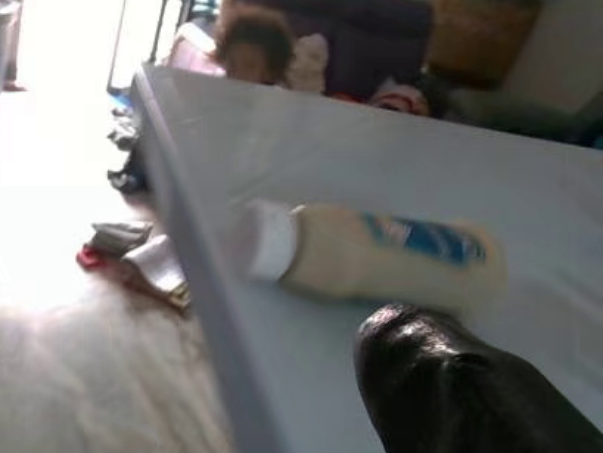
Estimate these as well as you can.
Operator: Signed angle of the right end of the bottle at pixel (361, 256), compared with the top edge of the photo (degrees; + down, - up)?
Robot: 9
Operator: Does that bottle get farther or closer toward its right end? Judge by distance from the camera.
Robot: farther
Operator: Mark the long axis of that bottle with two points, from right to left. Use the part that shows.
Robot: (507, 279) and (234, 235)
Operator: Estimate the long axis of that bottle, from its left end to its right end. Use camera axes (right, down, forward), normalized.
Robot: x=0.92, y=0.17, z=0.35
